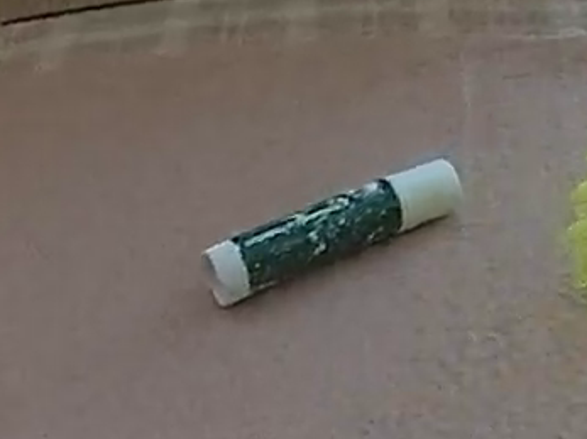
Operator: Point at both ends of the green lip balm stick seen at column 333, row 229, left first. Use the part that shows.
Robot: column 208, row 282 and column 459, row 181
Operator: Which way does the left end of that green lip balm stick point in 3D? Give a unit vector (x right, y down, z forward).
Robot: [-0.89, 0.32, -0.33]
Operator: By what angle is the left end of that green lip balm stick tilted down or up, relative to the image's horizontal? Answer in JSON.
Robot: {"direction": "down", "degrees": 22}
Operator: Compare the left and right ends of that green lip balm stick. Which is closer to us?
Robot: The left end
